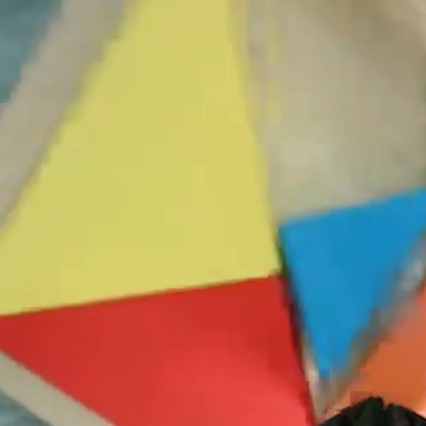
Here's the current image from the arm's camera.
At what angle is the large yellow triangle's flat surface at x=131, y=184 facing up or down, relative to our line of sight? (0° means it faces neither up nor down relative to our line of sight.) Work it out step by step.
Normal (right, down, forward): x=-0.35, y=0.07, z=-0.94
Result: Down by 2 degrees.
